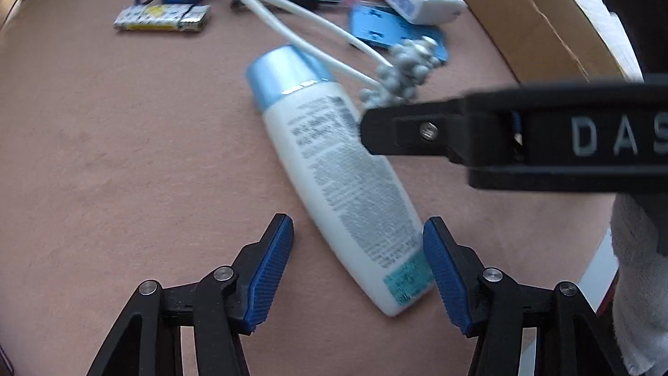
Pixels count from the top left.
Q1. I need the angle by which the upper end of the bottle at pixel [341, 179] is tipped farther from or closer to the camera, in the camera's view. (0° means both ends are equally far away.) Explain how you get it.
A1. Ends: upper [273, 49]; lower [414, 305]
Axis, lower to upper (right, down, forward): x=-0.48, y=-0.88, z=0.03
Result: Farther from the camera by 4 degrees.

